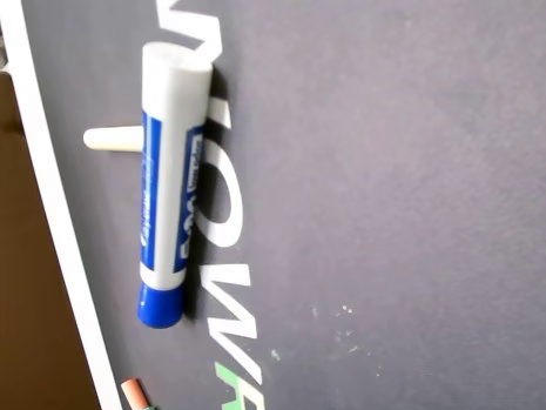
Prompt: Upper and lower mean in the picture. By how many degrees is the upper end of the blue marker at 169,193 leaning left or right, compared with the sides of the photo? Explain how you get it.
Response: Ends: upper 180,45; lower 161,327
Result: Right by 4°

